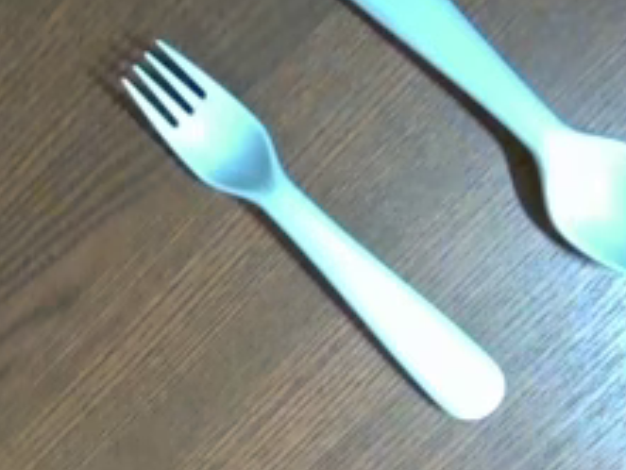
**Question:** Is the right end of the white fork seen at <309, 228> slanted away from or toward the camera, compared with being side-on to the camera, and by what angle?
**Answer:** 12° away

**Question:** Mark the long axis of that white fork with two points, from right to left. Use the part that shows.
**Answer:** <494, 408> and <137, 60>

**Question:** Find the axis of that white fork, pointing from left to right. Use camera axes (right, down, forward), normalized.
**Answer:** [0.69, 0.69, 0.20]

